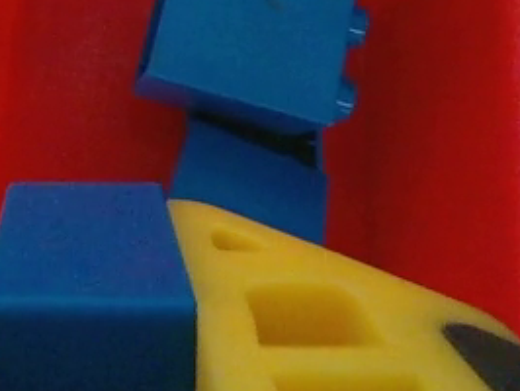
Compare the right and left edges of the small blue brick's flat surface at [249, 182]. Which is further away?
the right edge
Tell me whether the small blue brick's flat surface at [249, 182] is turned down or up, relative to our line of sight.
up
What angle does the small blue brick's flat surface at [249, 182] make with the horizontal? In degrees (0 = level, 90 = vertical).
30 degrees
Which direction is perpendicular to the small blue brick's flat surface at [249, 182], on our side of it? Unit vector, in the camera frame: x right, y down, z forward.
(0.35, -0.48, -0.81)
